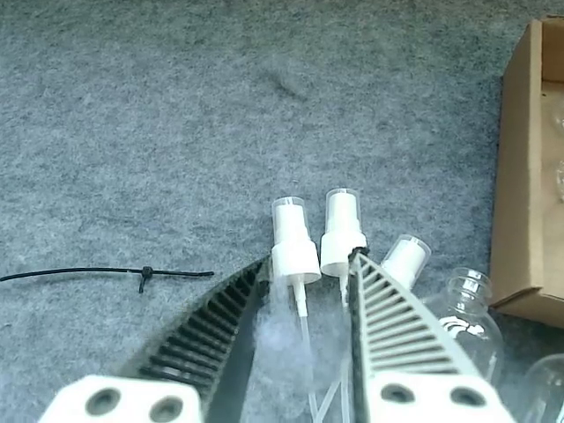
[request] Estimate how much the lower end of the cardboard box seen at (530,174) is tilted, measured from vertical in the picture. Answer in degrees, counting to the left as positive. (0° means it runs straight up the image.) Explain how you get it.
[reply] Ends: lower (523,321); upper (535,19)
Result: 2
